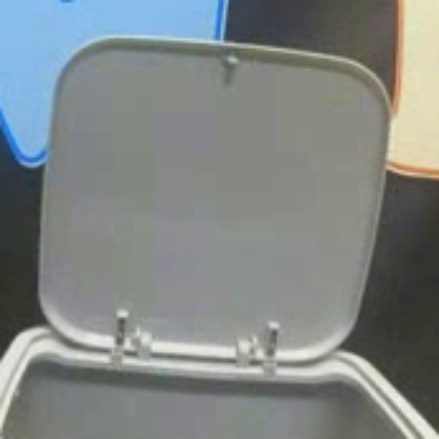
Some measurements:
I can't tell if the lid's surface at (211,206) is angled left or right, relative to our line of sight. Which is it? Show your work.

Normal (right, down, forward): [0.16, 0.29, -0.94]
Result: right

